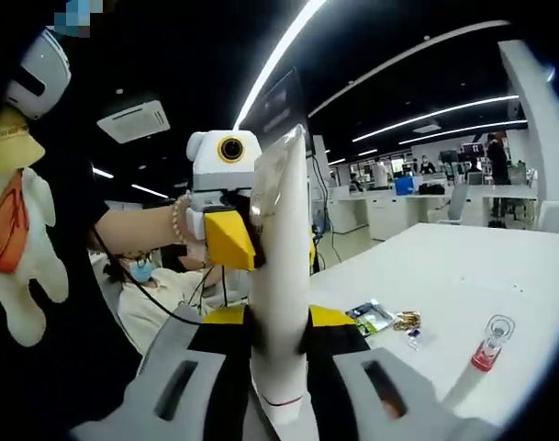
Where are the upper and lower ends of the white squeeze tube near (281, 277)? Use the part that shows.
(285, 125) and (276, 423)
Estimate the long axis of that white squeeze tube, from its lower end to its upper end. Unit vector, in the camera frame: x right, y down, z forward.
[0.03, -1.00, 0.02]
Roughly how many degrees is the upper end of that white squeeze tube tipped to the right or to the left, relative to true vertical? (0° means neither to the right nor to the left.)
13° to the right
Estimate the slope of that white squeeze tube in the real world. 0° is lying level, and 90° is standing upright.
75°
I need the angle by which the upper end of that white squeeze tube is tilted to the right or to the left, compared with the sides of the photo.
2° to the right
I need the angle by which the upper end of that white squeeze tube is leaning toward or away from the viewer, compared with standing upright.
8° away from the viewer
